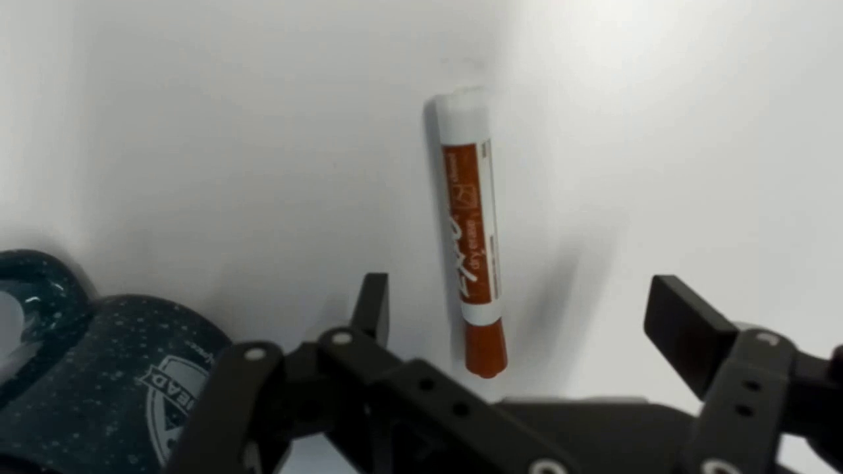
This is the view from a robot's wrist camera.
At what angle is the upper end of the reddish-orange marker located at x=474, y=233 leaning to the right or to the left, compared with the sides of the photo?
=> 6° to the left
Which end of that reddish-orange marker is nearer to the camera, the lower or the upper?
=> the upper end
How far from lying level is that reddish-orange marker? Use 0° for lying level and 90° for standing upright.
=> 2°
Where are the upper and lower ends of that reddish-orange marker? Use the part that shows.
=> x=460, y=89 and x=488, y=377
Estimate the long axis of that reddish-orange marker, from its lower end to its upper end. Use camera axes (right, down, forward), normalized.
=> [-0.13, -0.94, -0.33]
